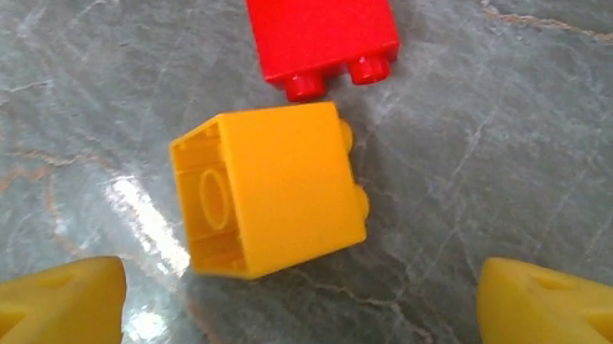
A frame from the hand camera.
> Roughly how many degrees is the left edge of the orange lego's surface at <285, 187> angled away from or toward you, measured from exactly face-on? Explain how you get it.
Normal (right, down, forward): x=0.54, y=-0.13, z=-0.83
Result: 31° toward
